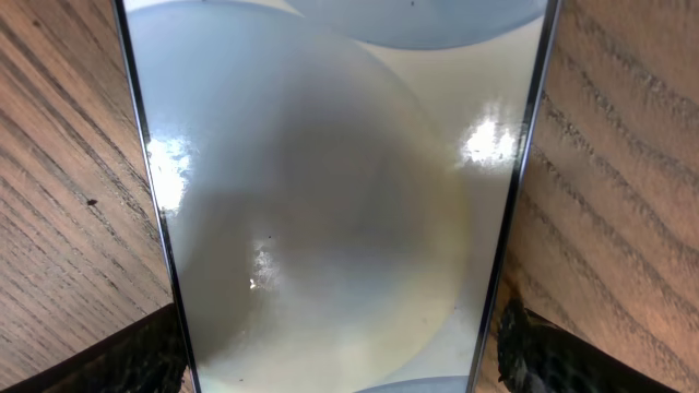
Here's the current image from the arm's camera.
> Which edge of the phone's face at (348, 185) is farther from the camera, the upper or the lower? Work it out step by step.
Normal (right, down, forward): (0.01, 0.36, -0.93)
Result: lower
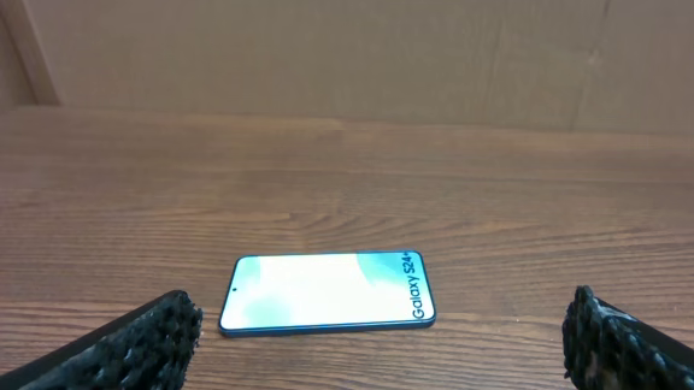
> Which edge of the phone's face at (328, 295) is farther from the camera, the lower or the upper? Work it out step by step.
Normal (right, down, forward): (-0.01, -0.83, -0.56)
Result: upper
